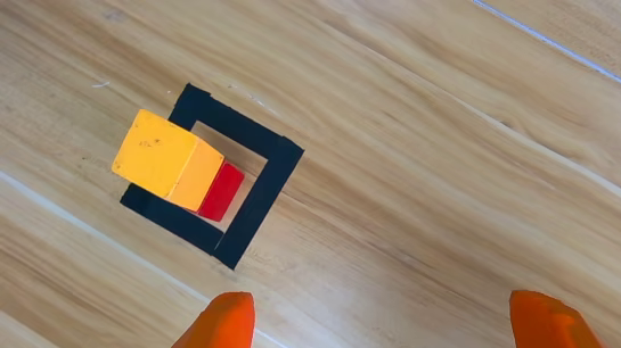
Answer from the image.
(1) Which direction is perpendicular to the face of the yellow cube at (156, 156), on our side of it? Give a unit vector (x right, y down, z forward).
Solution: [-0.18, -0.24, -0.95]
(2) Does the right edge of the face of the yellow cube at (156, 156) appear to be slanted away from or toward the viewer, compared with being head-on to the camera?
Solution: toward the viewer
